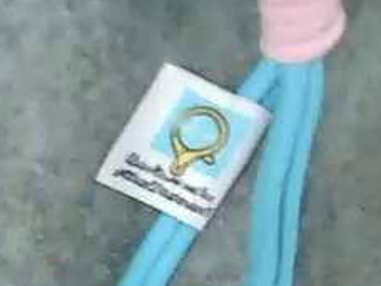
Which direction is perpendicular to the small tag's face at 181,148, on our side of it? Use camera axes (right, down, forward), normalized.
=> (0.28, 0.13, -0.95)
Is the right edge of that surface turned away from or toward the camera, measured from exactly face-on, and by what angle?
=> 16 deg away
